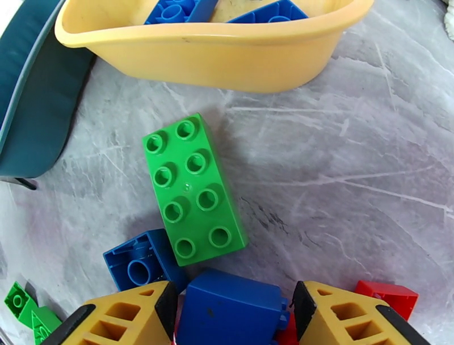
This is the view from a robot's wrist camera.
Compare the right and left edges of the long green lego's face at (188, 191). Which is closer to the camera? Right
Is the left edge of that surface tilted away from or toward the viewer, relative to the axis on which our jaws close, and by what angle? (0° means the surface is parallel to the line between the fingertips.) Away by 9 degrees
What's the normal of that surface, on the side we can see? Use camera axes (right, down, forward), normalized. (-0.18, -0.15, -0.97)
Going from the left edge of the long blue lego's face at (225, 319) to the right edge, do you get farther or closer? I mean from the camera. Closer
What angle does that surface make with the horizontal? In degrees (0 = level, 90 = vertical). 2 degrees
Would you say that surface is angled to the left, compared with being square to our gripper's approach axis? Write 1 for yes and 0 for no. 1
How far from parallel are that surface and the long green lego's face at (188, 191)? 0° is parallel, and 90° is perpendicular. 2 degrees
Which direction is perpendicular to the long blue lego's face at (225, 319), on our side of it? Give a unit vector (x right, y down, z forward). (-0.21, -0.17, -0.96)
